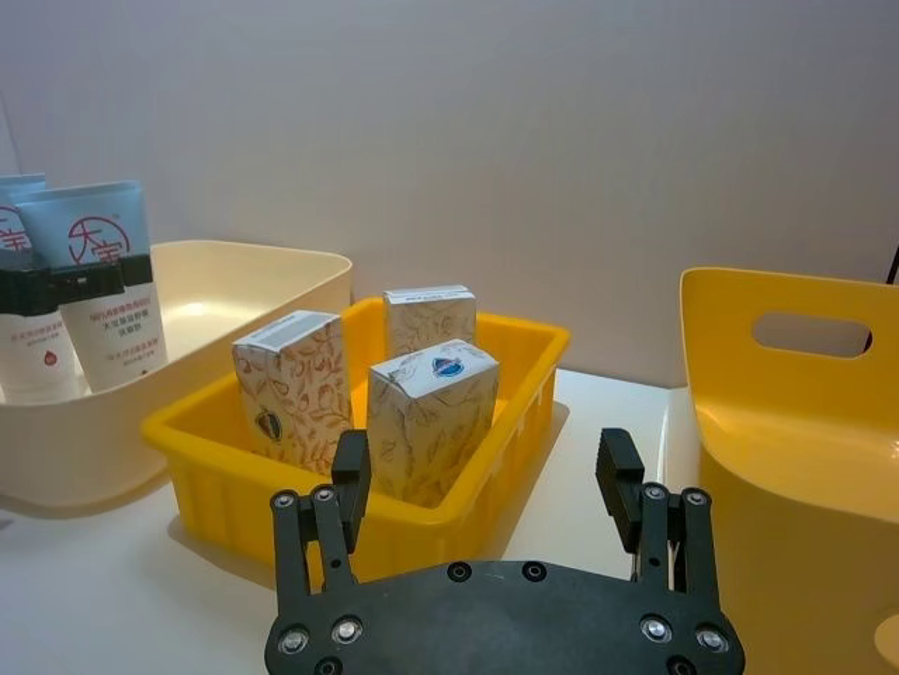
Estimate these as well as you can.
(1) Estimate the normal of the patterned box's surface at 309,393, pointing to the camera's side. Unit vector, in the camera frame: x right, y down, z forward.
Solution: (0.90, 0.11, -0.41)
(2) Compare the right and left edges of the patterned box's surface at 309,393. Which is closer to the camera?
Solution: left
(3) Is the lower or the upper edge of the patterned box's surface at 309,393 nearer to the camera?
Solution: upper
